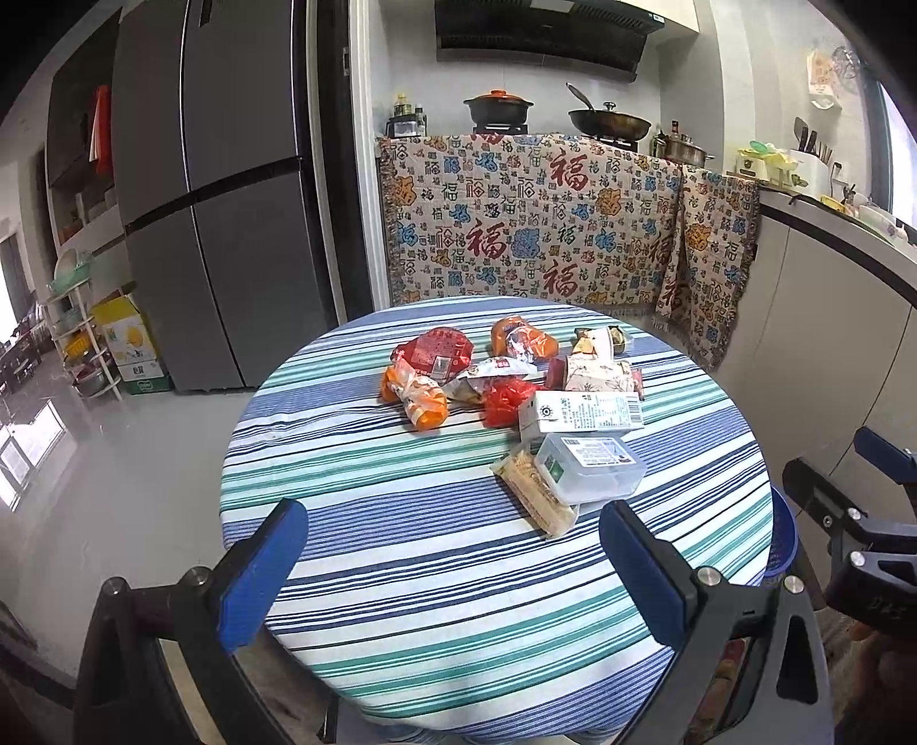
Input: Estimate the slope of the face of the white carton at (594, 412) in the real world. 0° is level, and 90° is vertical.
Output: 16°
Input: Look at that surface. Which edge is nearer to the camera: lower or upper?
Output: The lower edge
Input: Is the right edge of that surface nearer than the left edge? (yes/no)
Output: No
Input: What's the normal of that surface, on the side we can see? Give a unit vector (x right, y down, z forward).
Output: [0.09, -0.67, -0.74]
